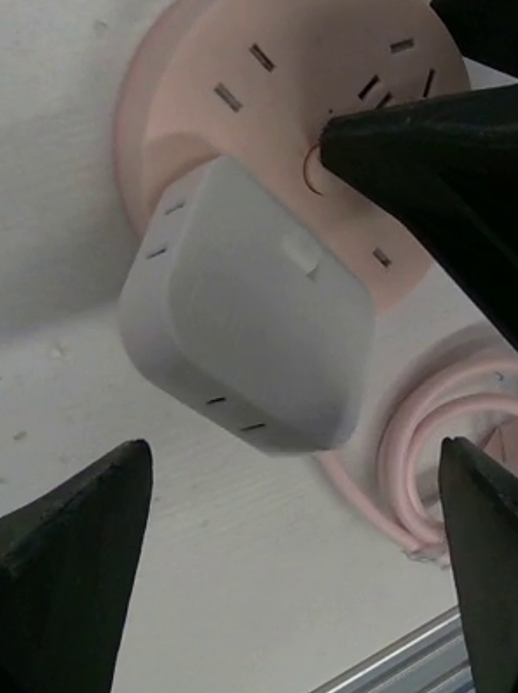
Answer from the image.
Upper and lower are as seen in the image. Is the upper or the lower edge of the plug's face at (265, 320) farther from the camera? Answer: Upper.
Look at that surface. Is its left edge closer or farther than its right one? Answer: Closer.
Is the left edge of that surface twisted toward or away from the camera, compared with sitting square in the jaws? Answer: Toward.
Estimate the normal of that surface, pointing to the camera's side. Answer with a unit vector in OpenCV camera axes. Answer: x=0.67, y=-0.17, z=-0.72
